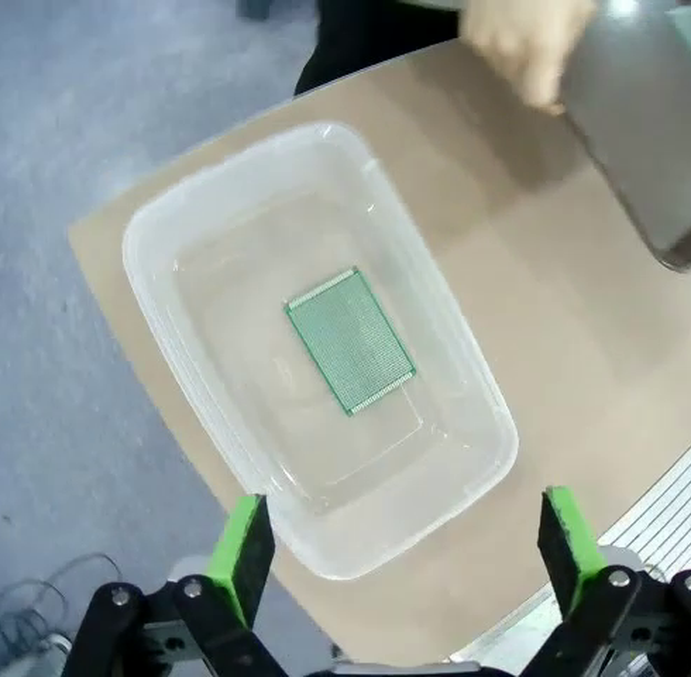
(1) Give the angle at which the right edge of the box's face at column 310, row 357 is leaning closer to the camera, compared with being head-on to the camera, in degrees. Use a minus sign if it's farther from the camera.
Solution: -5
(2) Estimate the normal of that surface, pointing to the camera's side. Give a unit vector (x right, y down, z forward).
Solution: (0.15, 0.01, -0.99)
